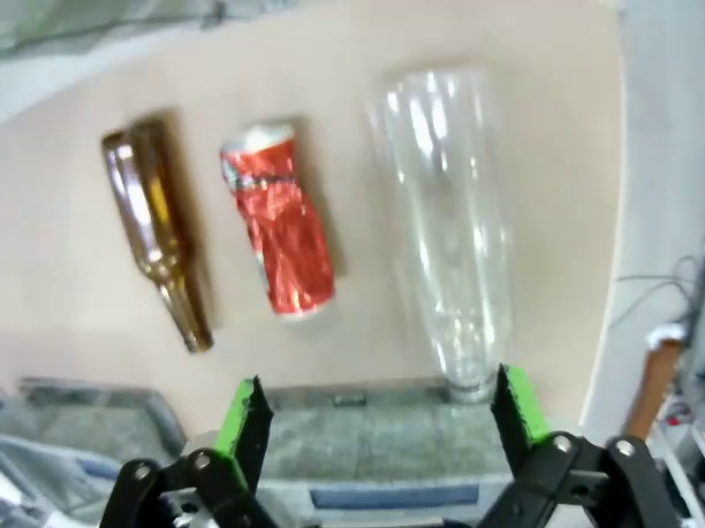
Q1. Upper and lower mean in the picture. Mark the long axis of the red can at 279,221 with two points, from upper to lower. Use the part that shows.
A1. 247,128 and 313,312

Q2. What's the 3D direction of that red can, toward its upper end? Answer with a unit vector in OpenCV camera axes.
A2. [-0.26, -0.86, -0.43]

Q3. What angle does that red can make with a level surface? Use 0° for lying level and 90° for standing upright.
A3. 3 deg.

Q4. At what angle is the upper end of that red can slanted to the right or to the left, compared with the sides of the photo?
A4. 20 deg left.

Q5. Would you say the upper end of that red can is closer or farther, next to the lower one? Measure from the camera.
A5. Closer.

